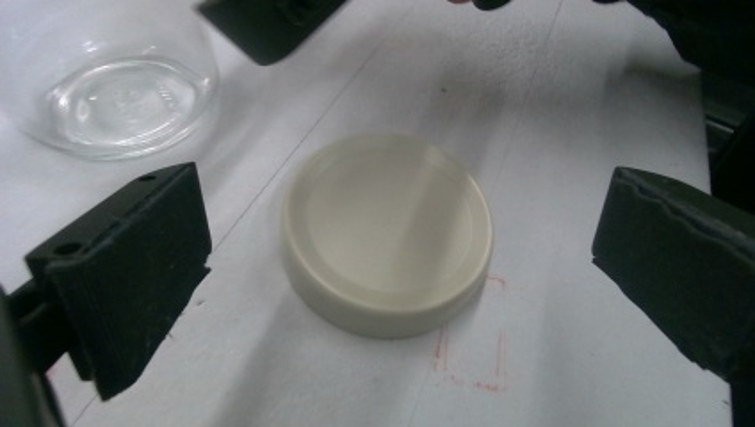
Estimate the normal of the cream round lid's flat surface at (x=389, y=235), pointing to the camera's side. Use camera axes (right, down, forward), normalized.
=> x=0.13, y=-0.54, z=-0.83
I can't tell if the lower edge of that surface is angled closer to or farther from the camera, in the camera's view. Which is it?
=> Closer
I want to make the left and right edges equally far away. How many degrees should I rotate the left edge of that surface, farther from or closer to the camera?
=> Turn it 10° farther from the camera
